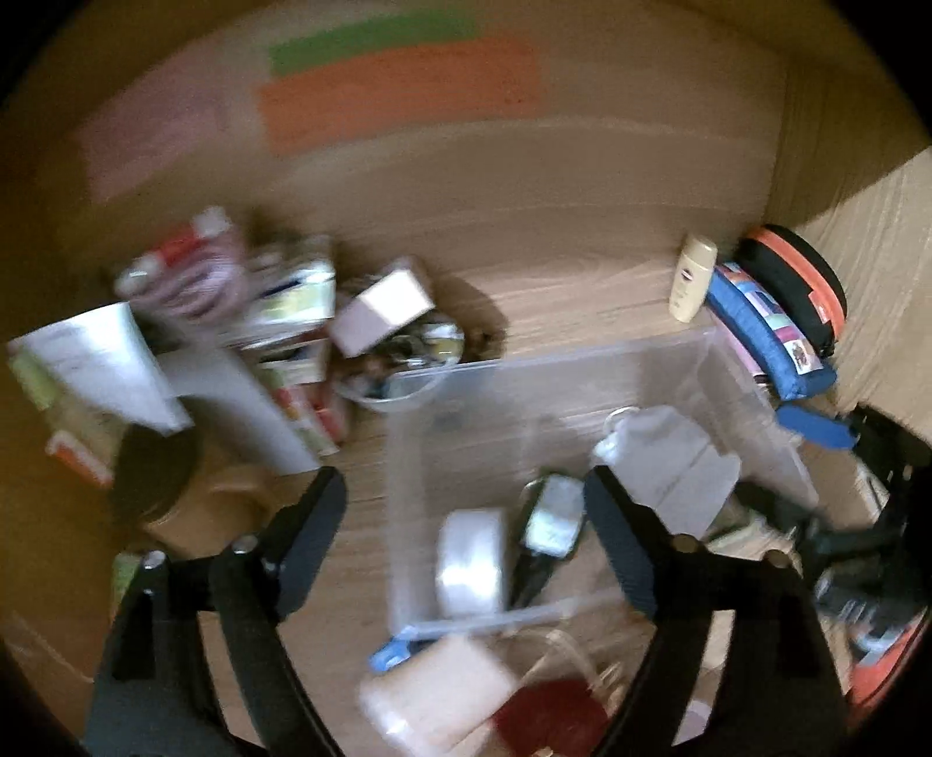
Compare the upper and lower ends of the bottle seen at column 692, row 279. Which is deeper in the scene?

lower

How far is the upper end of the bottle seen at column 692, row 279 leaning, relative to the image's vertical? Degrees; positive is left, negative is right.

-15

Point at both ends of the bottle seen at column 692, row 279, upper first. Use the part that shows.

column 702, row 236 and column 680, row 321

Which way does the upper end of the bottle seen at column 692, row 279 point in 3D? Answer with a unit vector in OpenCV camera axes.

x=-0.12, y=-0.67, z=-0.73

